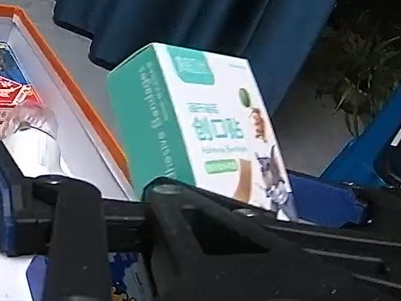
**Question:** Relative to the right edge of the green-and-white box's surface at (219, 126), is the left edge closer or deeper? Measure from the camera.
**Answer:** closer

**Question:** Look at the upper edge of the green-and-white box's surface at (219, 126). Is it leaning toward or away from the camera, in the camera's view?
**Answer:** away

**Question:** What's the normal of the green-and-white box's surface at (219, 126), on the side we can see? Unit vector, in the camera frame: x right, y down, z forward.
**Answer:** (0.73, -0.37, -0.57)

